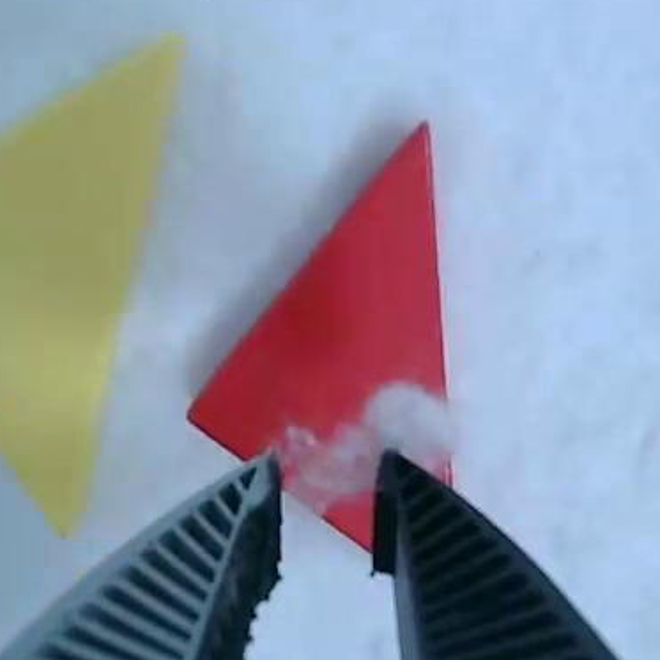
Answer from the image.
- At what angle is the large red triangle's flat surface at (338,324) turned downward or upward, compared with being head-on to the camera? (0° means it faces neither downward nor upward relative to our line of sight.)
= 16° down
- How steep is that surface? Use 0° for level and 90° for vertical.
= 0°
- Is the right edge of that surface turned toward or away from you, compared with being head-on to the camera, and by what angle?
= 1° toward
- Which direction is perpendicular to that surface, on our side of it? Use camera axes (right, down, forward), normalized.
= x=-0.03, y=0.29, z=-0.96
